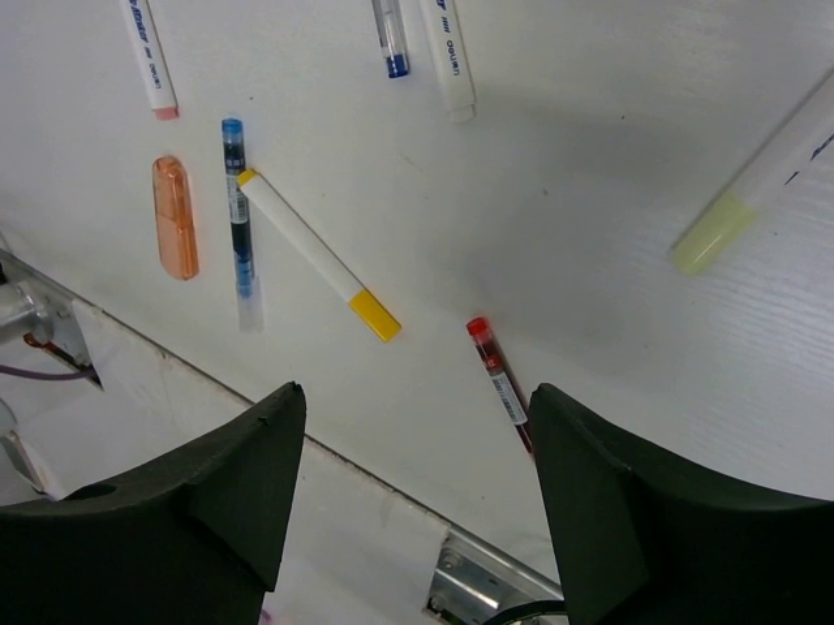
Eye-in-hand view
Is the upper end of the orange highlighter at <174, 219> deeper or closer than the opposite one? closer
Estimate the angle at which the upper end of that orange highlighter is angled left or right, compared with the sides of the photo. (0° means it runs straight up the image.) 7° left
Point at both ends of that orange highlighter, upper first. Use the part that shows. <167, 156> and <181, 279>
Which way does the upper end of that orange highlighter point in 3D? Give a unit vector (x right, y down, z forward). x=0.16, y=-0.81, z=-0.57
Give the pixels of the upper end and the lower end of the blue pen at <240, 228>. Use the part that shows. <229, 119> and <251, 330>
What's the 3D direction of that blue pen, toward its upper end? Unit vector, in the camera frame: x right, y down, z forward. x=0.11, y=-0.78, z=-0.61
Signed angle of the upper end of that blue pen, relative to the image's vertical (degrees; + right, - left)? -6
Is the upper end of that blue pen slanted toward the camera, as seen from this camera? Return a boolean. true
